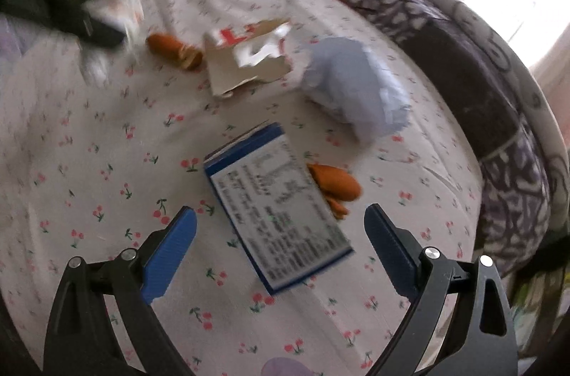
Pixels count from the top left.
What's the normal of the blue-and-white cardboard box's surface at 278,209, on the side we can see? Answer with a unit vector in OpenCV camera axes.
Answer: (-0.07, -0.11, -0.99)
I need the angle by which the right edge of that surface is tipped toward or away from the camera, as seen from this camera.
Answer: Toward the camera by 5 deg
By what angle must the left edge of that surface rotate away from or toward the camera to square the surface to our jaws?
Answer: Turn it toward the camera by 5 deg
